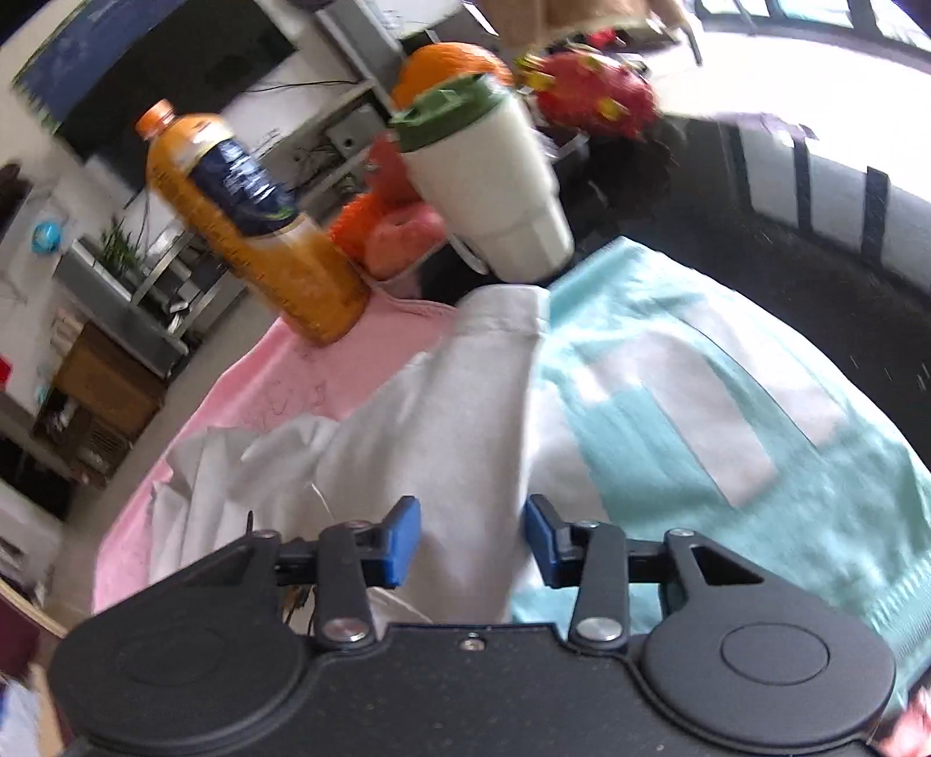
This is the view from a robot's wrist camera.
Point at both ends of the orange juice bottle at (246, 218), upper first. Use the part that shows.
(145, 113) and (353, 325)

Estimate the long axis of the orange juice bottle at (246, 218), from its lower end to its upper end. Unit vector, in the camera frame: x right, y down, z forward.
x=-0.52, y=-0.58, z=-0.63

